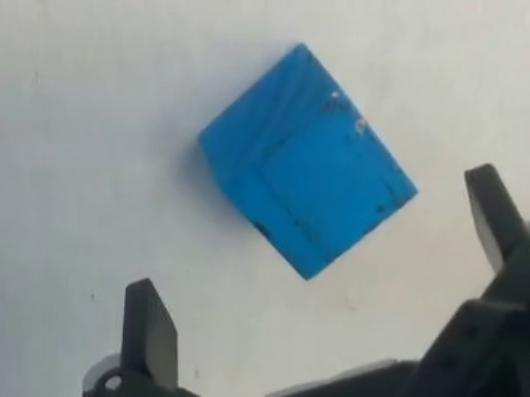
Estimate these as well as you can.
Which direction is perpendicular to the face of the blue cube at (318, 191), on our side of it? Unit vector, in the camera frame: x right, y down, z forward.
(0.16, 0.39, -0.91)
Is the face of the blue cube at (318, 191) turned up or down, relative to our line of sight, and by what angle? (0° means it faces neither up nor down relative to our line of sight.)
23° down
